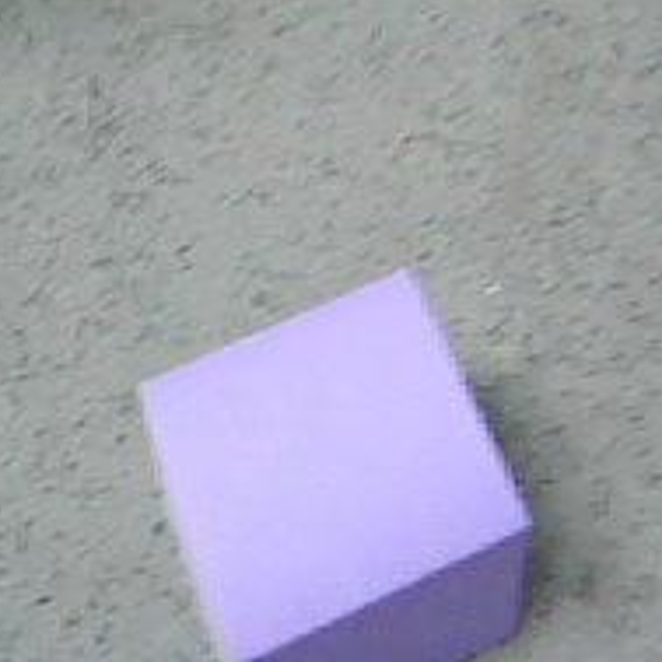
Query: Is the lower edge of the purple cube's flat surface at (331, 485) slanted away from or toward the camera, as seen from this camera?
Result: toward
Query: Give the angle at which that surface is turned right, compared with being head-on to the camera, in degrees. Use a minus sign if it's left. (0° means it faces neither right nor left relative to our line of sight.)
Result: -2
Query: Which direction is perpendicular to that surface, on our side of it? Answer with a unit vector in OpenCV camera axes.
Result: (-0.03, -0.44, -0.90)
